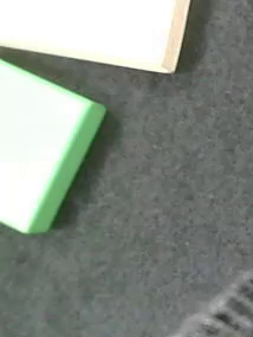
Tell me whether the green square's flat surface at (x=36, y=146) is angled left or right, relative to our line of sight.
left
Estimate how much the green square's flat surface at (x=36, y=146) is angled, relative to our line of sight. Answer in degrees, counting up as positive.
7
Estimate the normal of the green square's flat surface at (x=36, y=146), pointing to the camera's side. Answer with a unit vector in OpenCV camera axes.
[-0.39, -0.07, -0.92]
